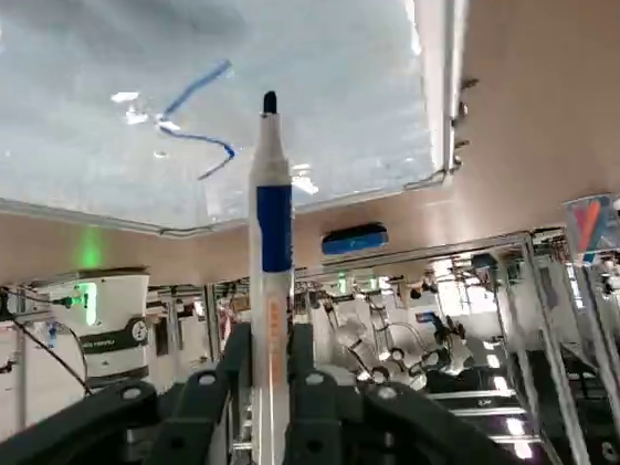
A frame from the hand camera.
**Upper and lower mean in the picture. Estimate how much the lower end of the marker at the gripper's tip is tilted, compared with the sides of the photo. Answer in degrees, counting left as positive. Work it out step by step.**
Ends: lower (270, 464); upper (270, 92)
Result: 0

